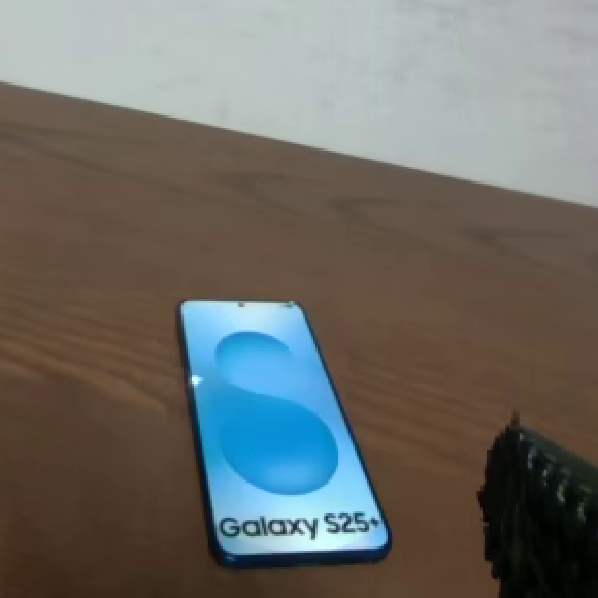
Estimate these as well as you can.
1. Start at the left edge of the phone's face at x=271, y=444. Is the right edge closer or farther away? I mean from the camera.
Farther away.
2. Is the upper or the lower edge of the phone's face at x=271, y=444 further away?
Upper.
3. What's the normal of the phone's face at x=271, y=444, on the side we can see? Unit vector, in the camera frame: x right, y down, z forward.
x=0.22, y=-0.78, z=-0.58
